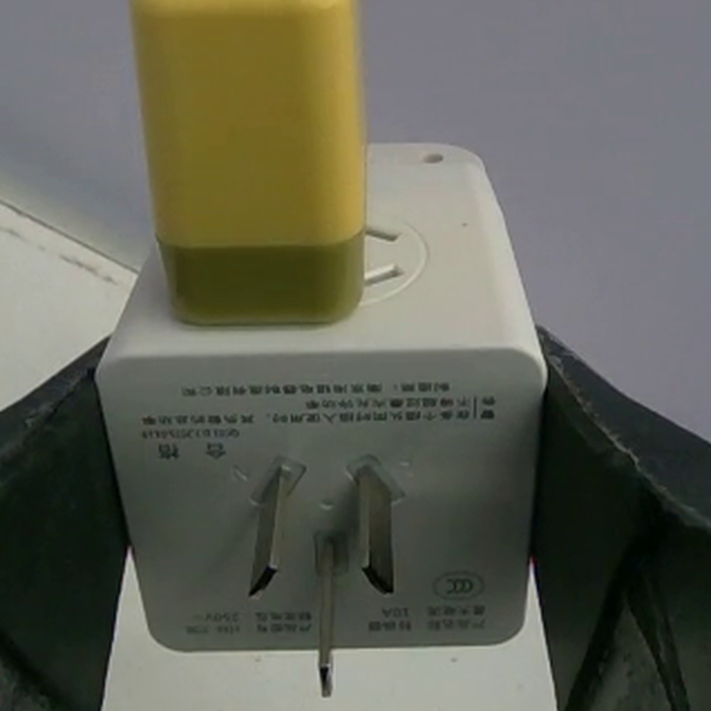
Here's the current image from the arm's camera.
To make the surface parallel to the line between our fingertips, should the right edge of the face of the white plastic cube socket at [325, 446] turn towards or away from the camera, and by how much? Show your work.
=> Normal (right, down, forward): (-0.02, 0.53, -0.85)
Line between the fingertips: (1.00, 0.01, -0.02)
Result: 0 deg.
